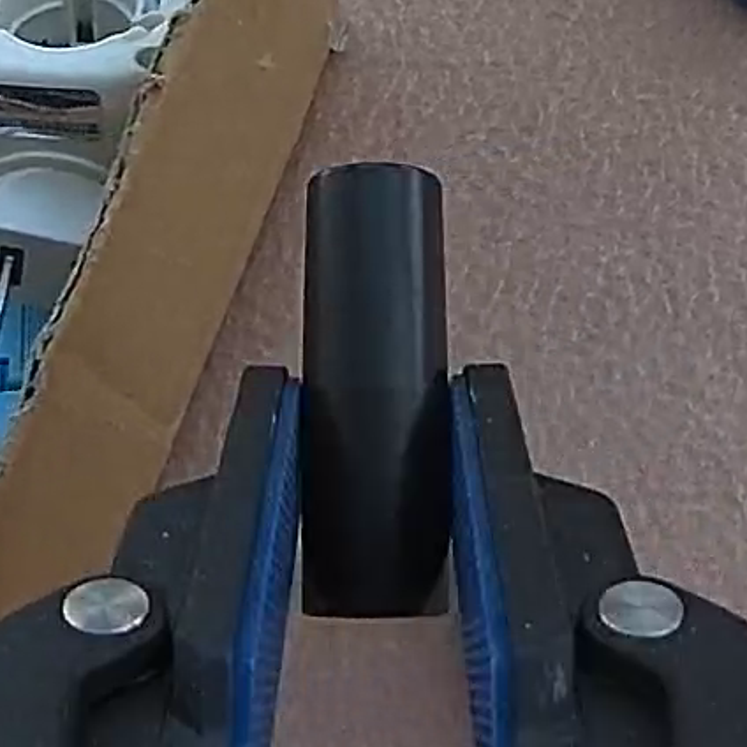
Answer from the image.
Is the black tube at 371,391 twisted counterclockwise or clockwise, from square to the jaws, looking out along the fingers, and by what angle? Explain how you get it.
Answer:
Ends: upper 365,162; lower 376,618
Axis, lower to upper (right, down, forward): x=-0.03, y=-0.99, z=0.16
Fingers: x=0.00, y=-0.47, z=0.88
Result: counterclockwise by 2 degrees
